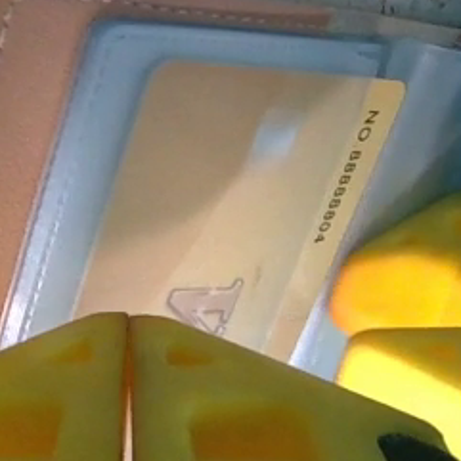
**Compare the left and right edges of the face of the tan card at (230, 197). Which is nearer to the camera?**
left

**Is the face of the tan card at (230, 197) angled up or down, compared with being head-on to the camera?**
down

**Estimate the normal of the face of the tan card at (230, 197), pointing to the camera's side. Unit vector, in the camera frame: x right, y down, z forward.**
(0.64, 0.52, -0.56)

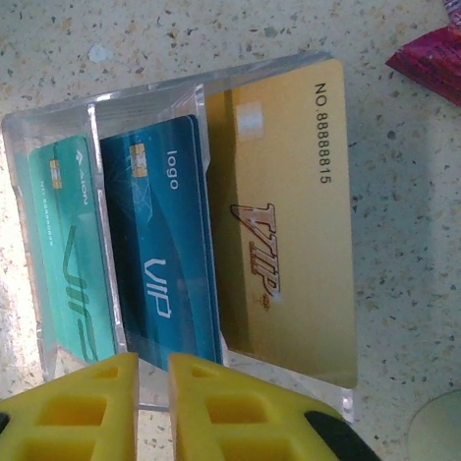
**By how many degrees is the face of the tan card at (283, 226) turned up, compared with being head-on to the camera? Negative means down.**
-12

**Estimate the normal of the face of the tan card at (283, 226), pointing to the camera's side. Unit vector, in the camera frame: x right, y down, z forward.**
(-0.59, 0.19, -0.78)

